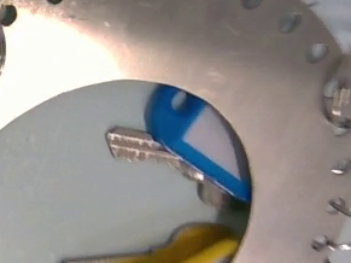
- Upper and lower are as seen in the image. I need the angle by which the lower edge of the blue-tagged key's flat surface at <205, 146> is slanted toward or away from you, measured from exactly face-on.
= Away from me by 5°
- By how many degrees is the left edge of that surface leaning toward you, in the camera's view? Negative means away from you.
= 45
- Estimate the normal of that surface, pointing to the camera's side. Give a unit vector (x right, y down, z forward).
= x=0.68, y=0.03, z=-0.73
